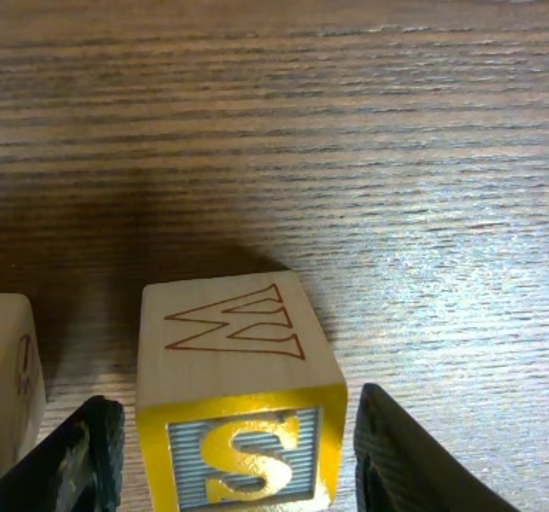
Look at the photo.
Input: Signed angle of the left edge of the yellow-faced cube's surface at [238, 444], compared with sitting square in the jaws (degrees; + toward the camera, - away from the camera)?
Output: 6
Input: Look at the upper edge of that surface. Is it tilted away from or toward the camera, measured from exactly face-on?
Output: Toward.
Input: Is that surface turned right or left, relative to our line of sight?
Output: Right.
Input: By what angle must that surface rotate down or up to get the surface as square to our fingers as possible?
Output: Turn it 2° up.
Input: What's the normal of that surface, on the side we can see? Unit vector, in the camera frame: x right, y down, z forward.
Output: [0.20, 0.47, -0.86]
